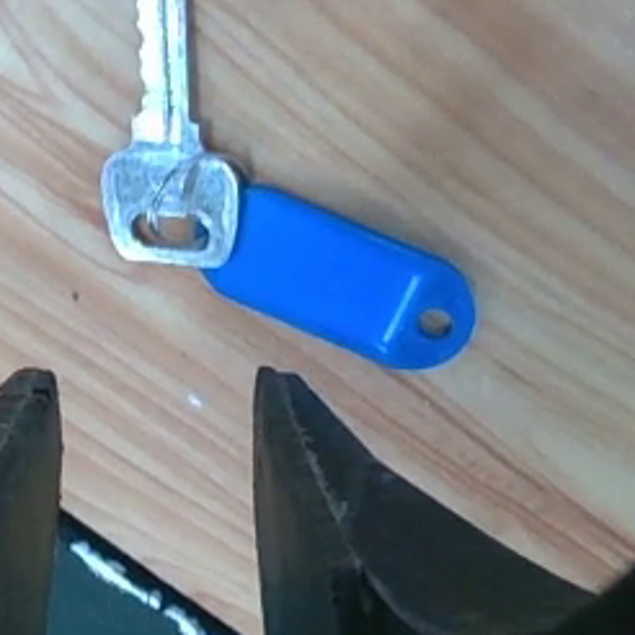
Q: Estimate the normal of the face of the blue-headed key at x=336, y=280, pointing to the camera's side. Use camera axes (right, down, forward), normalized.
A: [-0.13, 0.35, -0.93]
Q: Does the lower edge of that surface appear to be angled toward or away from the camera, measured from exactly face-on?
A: away
